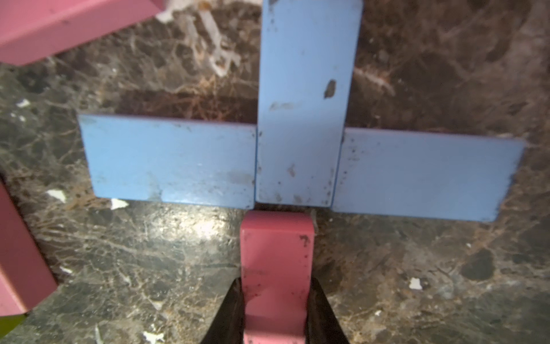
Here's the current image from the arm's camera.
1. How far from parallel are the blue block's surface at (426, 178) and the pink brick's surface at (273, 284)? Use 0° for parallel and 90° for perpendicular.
3°
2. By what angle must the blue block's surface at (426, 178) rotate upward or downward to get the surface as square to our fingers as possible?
turn it 9° down
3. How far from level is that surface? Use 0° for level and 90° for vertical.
1°
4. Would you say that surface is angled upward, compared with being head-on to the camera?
no
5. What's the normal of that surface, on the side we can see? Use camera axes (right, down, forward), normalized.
x=-0.01, y=0.28, z=-0.96
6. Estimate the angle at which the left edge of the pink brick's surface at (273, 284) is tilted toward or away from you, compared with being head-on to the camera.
2° away
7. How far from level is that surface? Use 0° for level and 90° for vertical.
2°
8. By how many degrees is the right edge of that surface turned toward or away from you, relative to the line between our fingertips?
2° toward
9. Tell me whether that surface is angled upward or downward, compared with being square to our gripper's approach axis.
up
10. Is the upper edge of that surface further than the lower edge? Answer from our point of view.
no
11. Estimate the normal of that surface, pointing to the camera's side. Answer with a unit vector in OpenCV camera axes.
x=-0.02, y=0.23, z=-0.97
